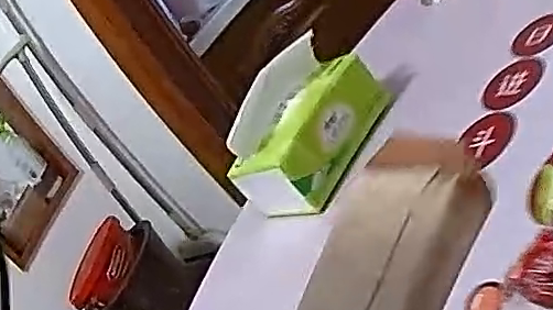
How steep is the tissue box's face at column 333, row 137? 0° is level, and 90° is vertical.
89°
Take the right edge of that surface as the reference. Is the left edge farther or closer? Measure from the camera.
closer
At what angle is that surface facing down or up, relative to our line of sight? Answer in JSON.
{"direction": "up", "degrees": 7}
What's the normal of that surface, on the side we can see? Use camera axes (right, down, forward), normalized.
[0.53, -0.10, -0.84]
